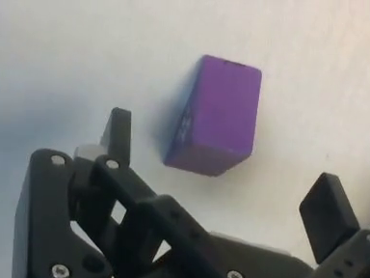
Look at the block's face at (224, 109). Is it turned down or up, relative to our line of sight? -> Up.
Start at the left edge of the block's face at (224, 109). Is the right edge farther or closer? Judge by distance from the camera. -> Farther.
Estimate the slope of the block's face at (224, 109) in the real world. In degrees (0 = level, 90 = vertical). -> 45 degrees.
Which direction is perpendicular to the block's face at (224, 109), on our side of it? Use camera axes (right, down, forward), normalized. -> x=0.28, y=-0.29, z=-0.92
